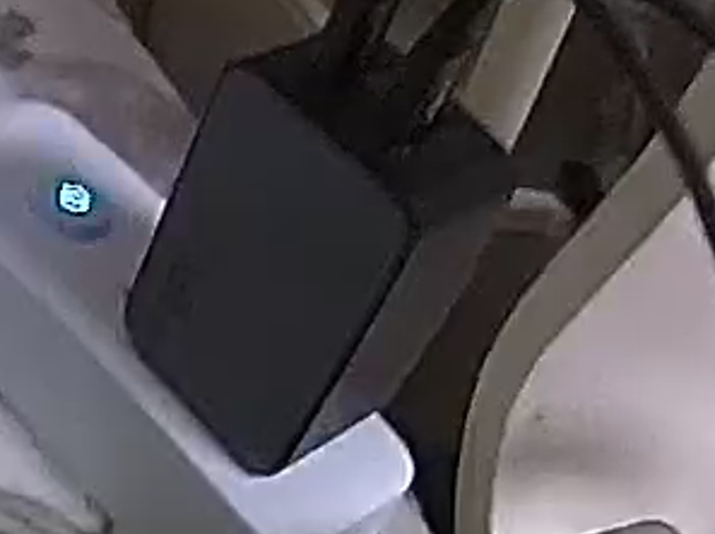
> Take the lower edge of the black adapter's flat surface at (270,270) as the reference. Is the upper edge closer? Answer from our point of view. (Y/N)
Y
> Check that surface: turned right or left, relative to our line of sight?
Left
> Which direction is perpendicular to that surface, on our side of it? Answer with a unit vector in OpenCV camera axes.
[-0.55, 0.29, -0.78]
